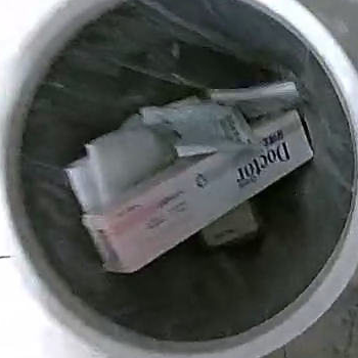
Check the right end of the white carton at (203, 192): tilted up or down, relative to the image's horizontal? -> Up
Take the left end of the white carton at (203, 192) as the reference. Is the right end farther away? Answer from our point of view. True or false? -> True
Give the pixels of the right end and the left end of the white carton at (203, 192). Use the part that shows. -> (308, 130) and (99, 254)
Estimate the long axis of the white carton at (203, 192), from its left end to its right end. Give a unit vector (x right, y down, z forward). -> (0.76, -0.42, 0.50)
